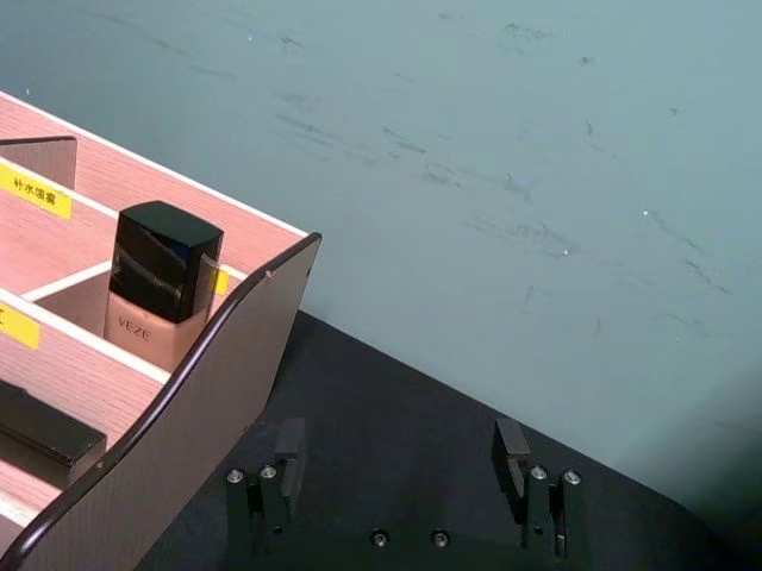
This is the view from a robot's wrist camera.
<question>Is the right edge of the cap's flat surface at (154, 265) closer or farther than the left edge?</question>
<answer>Closer.</answer>
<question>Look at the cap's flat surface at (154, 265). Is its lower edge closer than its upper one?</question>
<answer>No.</answer>
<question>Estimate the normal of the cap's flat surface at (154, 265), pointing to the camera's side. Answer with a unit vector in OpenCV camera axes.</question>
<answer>(-0.22, 0.36, -0.91)</answer>
